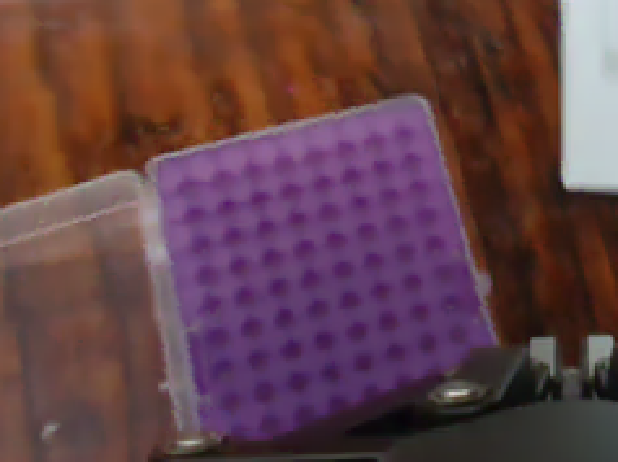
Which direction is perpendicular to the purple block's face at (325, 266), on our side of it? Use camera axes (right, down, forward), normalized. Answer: (-0.07, -0.31, -0.95)
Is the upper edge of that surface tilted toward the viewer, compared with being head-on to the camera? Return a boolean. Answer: False
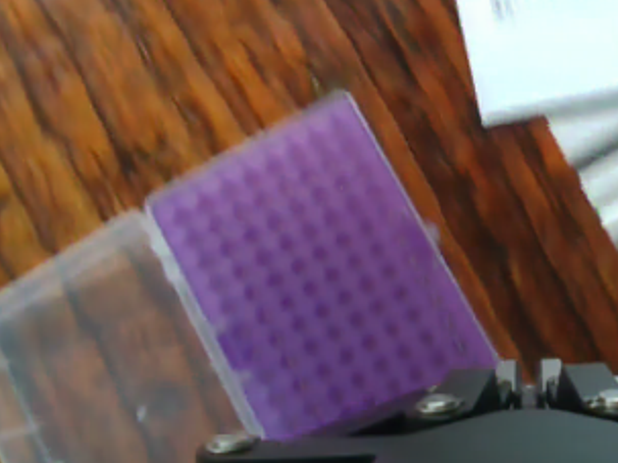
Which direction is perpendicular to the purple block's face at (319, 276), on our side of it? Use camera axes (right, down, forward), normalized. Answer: (-0.18, -0.10, -0.98)
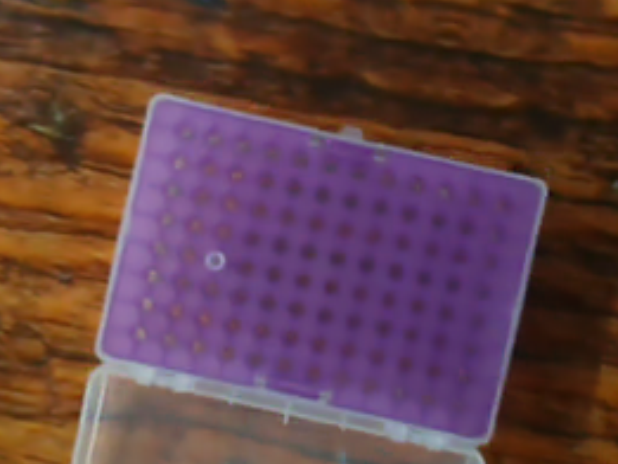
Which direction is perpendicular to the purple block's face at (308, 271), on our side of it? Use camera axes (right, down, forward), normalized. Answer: (-0.01, -0.02, -1.00)
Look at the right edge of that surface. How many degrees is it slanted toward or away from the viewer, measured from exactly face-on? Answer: 0°
